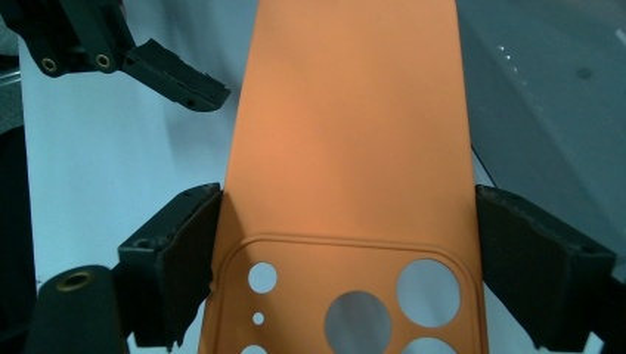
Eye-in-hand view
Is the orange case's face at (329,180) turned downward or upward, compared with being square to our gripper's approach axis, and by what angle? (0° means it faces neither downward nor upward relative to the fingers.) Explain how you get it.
Normal (right, down, forward): [-0.02, -0.36, -0.93]
Fingers: [-0.01, -0.31, 0.95]
Result: Upward by 39 degrees
